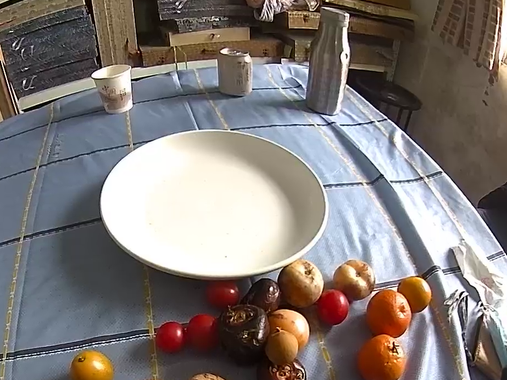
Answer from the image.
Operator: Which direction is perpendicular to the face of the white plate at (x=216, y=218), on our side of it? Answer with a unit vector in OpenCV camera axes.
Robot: (0.10, -0.77, -0.63)
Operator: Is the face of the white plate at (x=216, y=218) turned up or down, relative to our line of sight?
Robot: Up
